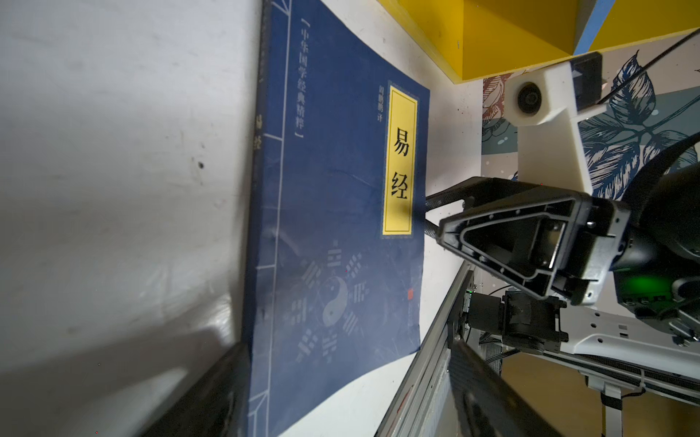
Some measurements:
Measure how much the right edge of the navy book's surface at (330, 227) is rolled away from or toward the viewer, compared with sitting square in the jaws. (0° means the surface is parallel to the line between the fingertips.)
Away by 46 deg
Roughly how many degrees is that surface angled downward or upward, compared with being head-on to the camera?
Down by 8 deg
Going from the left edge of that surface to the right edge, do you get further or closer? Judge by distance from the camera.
Further
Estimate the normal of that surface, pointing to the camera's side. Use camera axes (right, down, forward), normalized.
[0.73, 0.07, -0.68]
